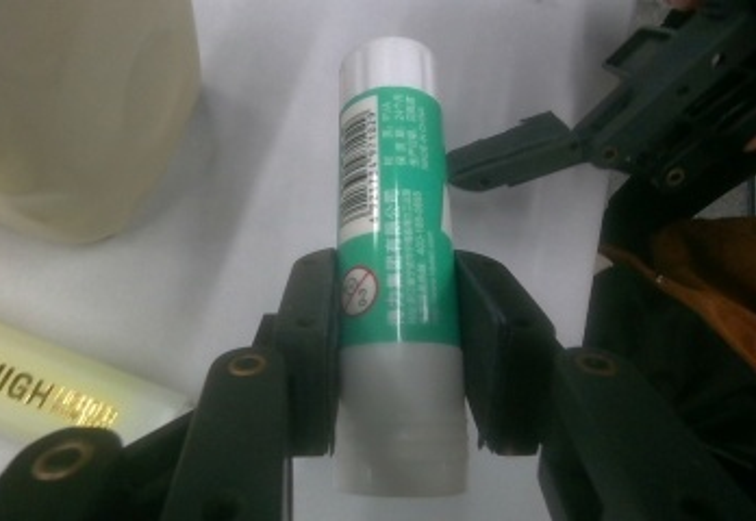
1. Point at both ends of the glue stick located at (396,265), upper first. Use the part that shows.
(383,38) and (408,495)
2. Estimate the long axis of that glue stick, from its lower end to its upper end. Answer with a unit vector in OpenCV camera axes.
(-0.04, -0.95, 0.31)
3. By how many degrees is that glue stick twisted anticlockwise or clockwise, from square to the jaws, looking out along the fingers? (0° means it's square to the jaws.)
anticlockwise by 2°
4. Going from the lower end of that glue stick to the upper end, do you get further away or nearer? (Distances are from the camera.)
further away
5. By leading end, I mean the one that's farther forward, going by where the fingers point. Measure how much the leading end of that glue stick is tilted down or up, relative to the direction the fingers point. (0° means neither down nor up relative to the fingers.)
up by 55°
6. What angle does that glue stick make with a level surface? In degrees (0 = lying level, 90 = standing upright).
0°
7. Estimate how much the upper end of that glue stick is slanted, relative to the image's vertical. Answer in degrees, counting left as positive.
3
